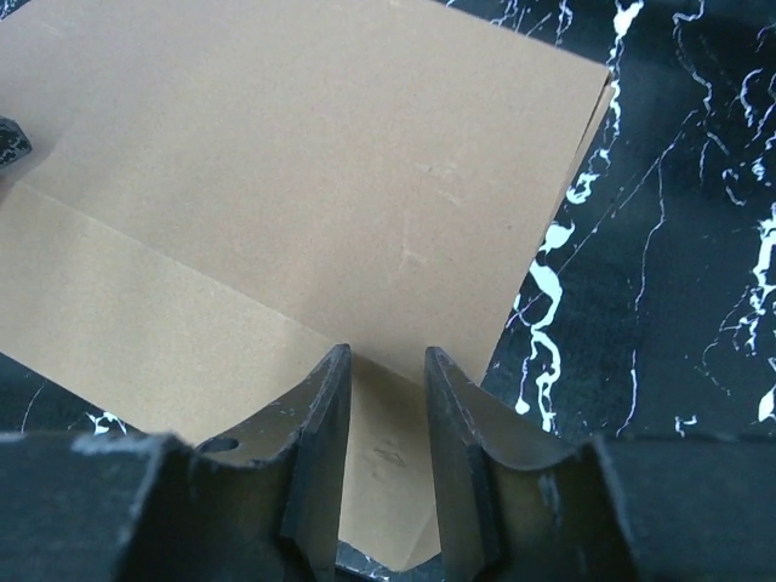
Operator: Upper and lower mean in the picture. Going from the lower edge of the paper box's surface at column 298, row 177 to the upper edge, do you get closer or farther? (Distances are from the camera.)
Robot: farther
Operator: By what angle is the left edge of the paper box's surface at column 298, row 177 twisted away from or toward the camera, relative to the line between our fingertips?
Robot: toward by 3 deg
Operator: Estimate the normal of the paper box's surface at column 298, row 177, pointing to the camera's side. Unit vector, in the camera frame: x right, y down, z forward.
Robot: (0.04, -0.37, -0.93)
